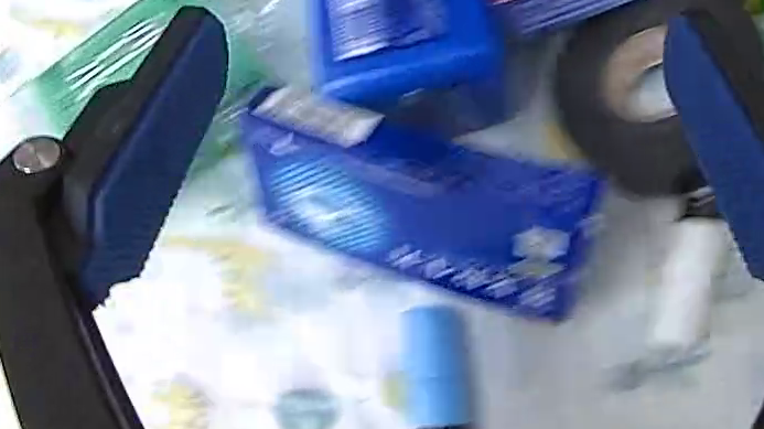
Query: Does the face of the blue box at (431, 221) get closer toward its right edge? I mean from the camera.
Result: yep
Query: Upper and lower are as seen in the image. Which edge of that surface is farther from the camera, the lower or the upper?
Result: lower
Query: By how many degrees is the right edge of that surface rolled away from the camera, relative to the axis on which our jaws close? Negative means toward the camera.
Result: -21
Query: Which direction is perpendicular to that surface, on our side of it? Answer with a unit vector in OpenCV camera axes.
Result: (-0.43, 0.67, -0.60)
